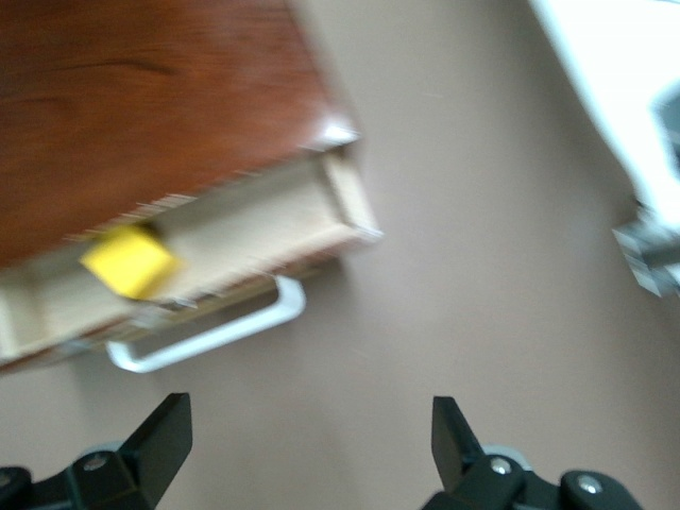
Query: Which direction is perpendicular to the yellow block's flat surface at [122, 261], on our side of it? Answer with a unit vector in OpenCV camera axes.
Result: x=0.13, y=-0.09, z=-0.99
